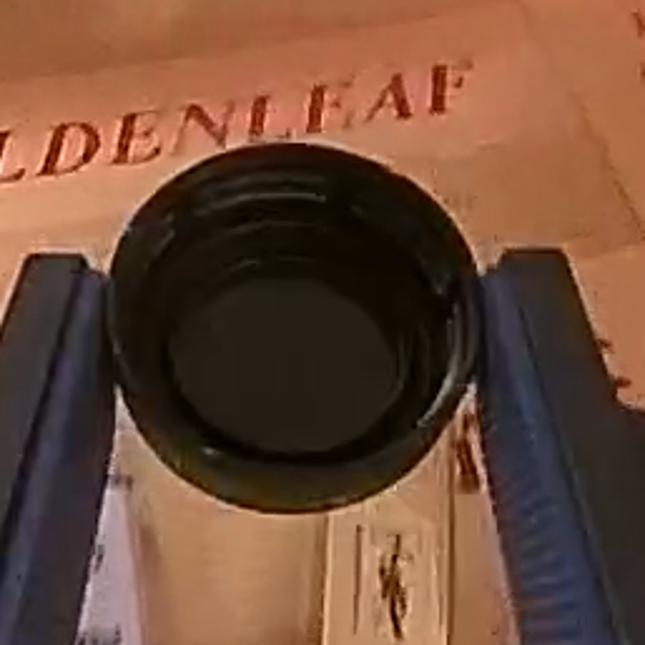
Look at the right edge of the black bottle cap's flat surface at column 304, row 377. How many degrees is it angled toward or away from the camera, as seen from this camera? away from the camera by 5°
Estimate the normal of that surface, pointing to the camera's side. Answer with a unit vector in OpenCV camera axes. x=0.10, y=-0.01, z=-0.99
